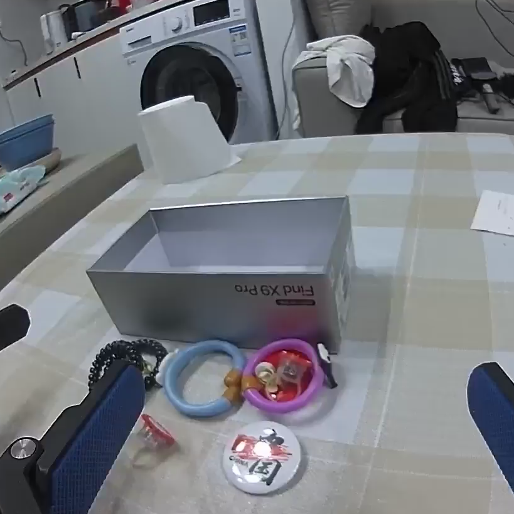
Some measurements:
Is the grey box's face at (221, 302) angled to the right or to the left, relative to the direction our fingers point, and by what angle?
left by 13°

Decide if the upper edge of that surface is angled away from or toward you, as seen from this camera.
toward

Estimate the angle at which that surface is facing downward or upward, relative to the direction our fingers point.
down by 19°

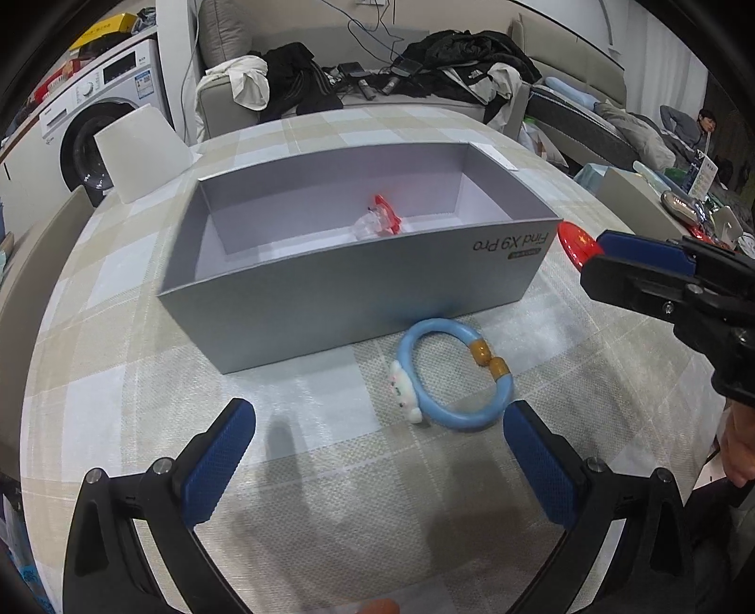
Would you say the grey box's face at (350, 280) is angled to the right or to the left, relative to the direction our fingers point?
right

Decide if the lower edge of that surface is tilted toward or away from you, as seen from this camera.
away

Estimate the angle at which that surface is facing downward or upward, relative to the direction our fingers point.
down by 39°

